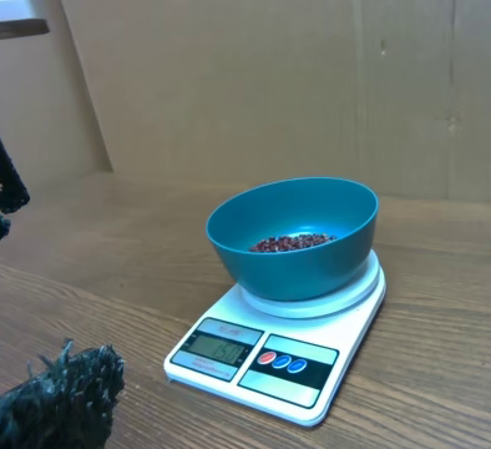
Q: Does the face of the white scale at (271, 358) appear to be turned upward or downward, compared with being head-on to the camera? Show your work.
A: Normal (right, down, forward): (-0.25, -0.84, -0.48)
Result: Upward
